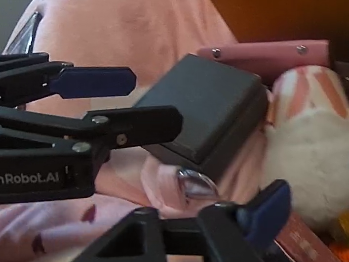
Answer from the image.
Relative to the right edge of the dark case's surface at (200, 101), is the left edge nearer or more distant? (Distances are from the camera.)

More distant.

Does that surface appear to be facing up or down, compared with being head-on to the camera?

Up.

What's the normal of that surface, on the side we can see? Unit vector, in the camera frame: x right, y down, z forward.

x=-0.37, y=-0.59, z=-0.72

